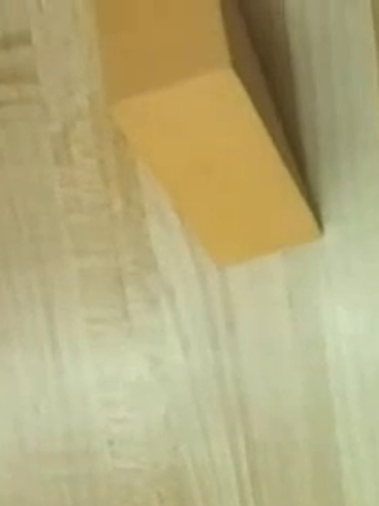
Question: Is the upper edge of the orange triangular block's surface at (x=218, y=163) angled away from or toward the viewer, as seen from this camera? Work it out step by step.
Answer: Normal (right, down, forward): x=0.09, y=0.71, z=-0.70
Result: toward

